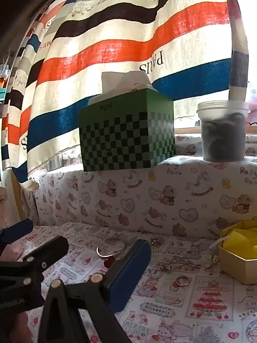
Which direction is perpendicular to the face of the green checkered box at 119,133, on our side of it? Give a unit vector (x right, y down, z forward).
(-0.54, 0.27, -0.80)
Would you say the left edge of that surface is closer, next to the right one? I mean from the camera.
No
